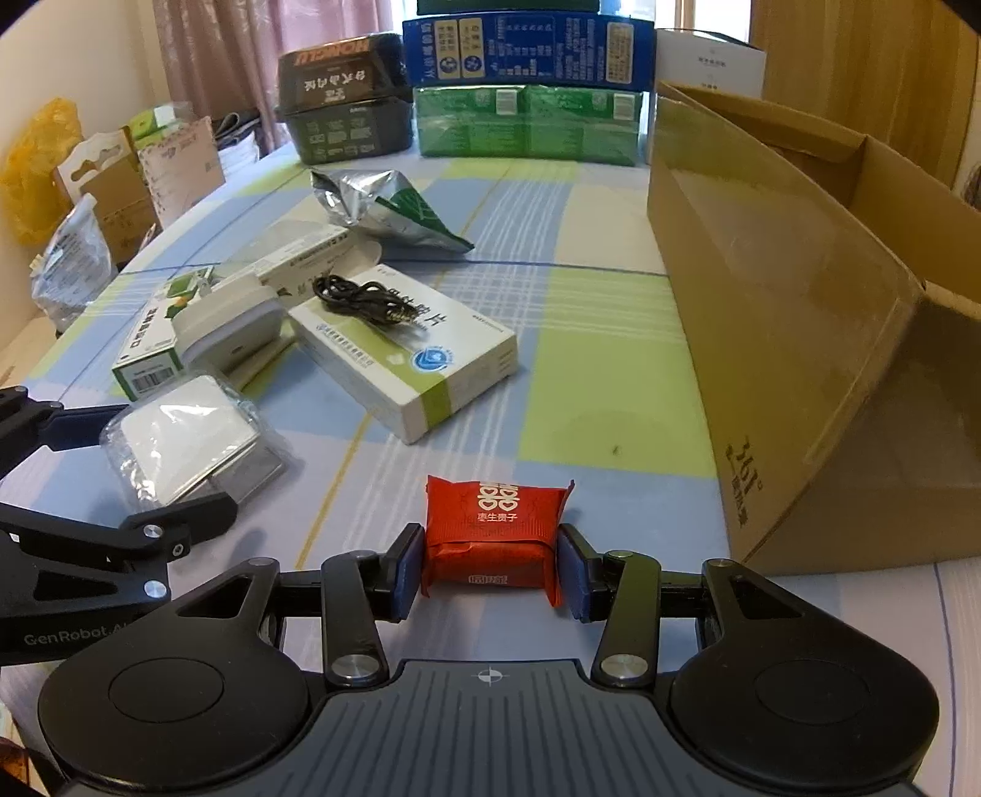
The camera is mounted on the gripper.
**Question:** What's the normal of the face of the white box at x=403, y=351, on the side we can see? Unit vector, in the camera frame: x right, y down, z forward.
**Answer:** (-0.04, -0.71, -0.70)

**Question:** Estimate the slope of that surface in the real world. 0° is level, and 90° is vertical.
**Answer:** 2 degrees

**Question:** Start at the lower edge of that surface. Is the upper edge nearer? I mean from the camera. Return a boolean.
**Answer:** False

